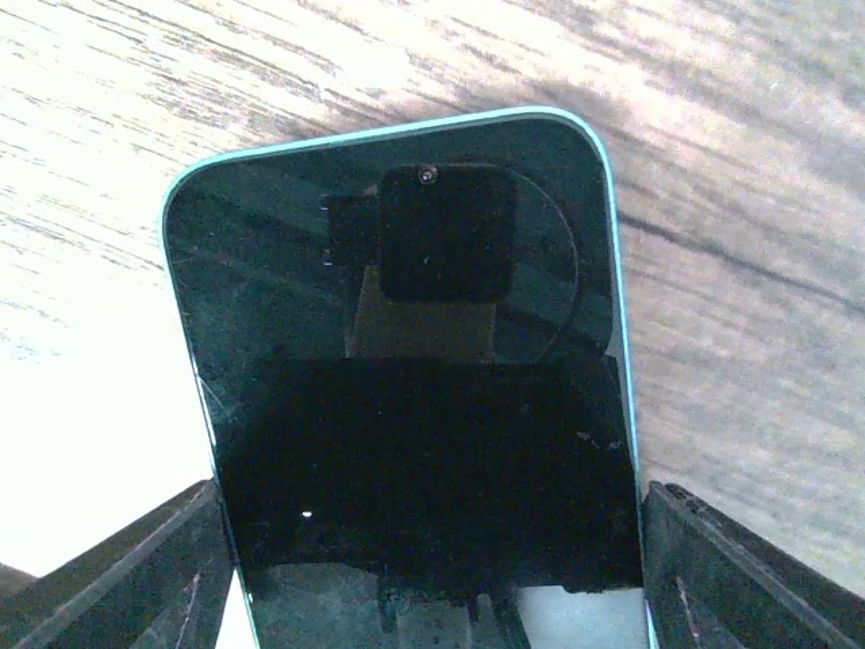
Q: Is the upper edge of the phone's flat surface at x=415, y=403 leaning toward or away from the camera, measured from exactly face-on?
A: Toward.
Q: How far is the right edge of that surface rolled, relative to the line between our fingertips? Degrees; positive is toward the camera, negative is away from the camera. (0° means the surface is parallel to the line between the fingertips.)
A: 0
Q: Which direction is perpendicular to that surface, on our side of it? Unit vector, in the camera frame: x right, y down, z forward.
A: x=-0.01, y=0.11, z=-0.99
